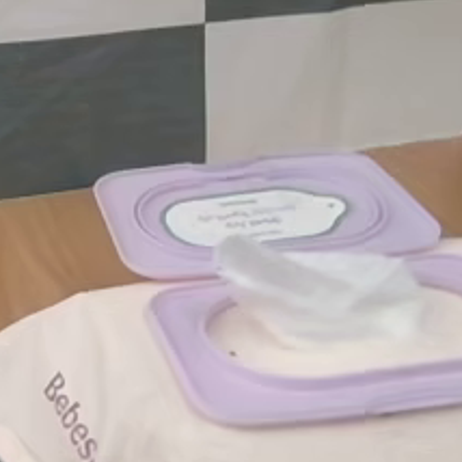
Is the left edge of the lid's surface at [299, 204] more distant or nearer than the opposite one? nearer
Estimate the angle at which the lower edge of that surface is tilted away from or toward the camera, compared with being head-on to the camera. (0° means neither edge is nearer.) 56° toward the camera
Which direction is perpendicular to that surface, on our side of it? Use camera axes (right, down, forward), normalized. x=0.07, y=-0.80, z=-0.59
